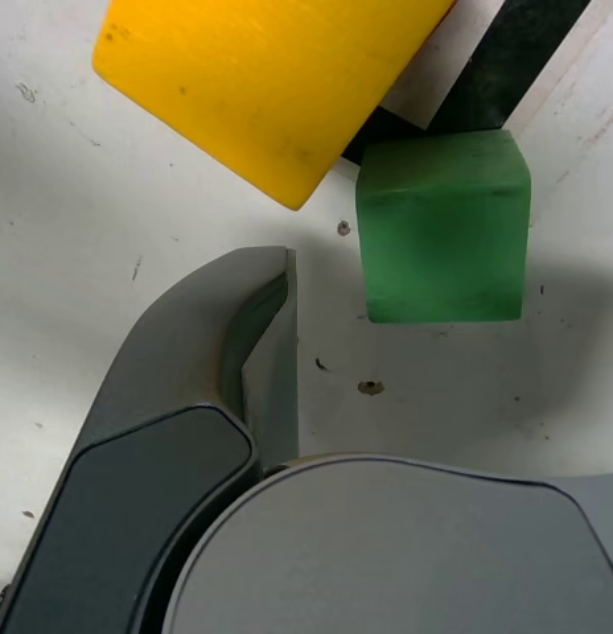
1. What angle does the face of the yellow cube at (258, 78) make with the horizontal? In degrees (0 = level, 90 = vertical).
1 degree
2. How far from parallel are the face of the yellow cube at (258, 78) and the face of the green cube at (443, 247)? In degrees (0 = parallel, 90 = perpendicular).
2 degrees
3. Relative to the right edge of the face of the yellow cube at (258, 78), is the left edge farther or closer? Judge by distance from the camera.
farther
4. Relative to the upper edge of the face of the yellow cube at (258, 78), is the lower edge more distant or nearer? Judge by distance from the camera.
more distant
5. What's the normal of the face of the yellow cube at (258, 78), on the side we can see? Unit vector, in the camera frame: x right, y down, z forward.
(-0.17, 0.57, -0.81)
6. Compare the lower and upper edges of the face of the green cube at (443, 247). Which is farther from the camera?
lower
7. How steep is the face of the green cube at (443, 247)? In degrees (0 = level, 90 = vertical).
2 degrees
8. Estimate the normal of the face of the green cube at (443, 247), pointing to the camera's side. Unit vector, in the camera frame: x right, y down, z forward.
(-0.20, 0.56, -0.80)
